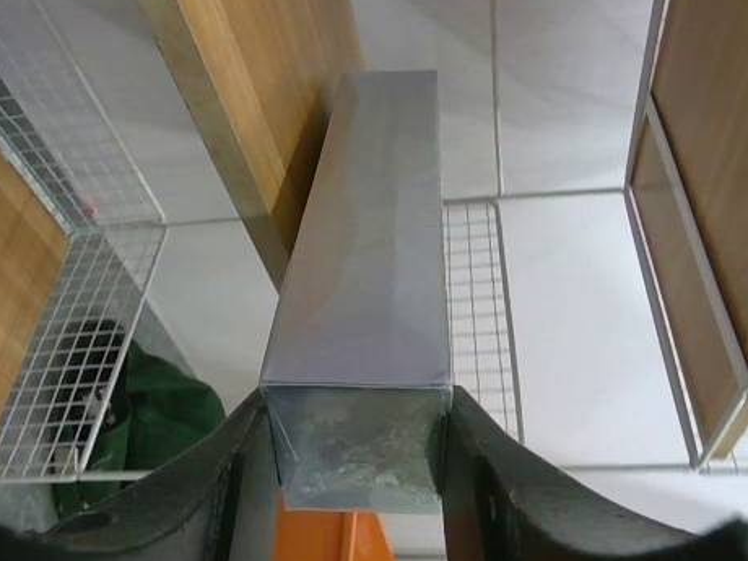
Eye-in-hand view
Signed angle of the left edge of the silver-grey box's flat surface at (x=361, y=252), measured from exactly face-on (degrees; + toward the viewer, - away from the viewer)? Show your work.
Normal (right, down, forward): x=-0.03, y=-0.80, z=-0.60
Result: -4

